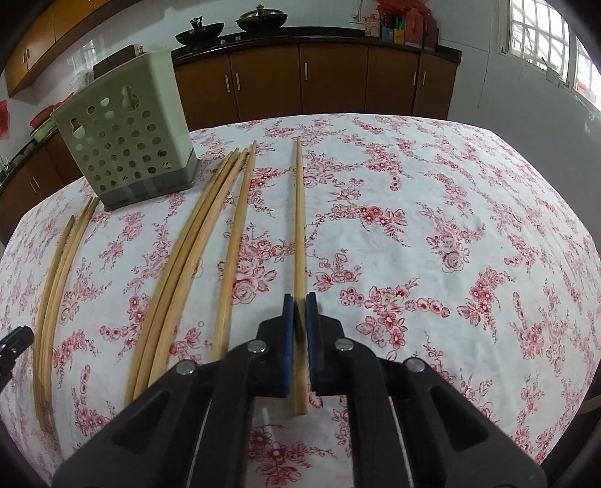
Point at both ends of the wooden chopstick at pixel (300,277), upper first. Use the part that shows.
(299,138) and (301,414)

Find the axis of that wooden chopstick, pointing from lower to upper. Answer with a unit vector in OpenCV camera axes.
[-0.01, -0.78, 0.63]

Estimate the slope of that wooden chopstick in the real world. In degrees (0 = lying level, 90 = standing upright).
0 degrees.

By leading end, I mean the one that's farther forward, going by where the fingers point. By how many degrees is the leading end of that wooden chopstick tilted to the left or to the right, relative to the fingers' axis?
0 degrees.

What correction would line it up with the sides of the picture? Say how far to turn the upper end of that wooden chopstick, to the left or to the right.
0 degrees.

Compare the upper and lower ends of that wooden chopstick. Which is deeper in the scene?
Upper.

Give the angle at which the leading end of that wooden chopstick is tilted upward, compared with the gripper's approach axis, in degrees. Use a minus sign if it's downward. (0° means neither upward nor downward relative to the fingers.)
37

